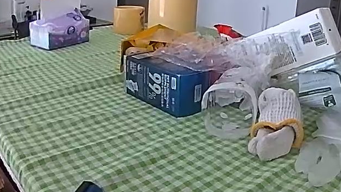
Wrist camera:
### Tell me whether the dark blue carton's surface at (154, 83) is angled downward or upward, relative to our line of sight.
Down

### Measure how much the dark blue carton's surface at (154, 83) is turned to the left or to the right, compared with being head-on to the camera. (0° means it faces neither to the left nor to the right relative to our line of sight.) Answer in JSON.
{"direction": "left", "degrees": 52}

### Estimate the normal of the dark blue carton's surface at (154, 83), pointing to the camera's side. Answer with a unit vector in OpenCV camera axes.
(-0.74, 0.20, -0.64)

